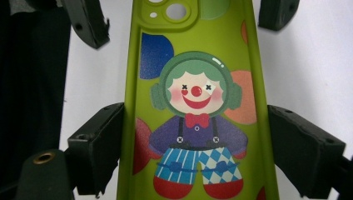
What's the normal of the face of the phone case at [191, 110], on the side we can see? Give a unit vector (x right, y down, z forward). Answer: [-0.01, -0.26, -0.96]
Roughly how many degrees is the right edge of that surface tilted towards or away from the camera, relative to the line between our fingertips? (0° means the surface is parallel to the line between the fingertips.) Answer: towards by 1 degree
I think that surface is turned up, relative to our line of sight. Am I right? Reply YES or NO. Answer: YES
